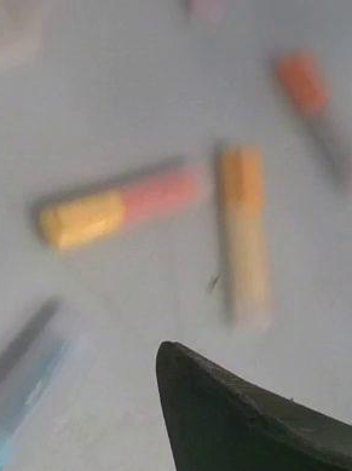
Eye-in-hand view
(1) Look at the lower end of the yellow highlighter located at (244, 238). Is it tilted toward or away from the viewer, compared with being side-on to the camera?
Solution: Toward.
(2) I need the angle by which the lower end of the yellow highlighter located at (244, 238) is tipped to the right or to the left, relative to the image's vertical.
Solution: 5 degrees right.
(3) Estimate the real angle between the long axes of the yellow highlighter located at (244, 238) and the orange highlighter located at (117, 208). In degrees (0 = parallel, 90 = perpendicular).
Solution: 66 degrees.
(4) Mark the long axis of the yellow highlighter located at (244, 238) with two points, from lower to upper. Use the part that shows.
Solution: (252, 329) and (237, 145)
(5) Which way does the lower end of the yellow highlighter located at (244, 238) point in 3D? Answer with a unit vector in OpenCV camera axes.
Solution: x=0.07, y=0.96, z=-0.27
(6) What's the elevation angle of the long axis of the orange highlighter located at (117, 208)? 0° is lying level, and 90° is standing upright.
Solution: 3 degrees.
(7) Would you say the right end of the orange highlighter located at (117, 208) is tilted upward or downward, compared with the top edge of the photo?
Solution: Up.
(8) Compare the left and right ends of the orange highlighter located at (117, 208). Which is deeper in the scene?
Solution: Right.
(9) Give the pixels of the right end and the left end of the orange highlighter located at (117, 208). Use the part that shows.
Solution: (199, 180) and (41, 234)
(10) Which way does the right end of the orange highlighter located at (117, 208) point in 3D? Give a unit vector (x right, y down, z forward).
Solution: x=0.66, y=-0.27, z=0.70
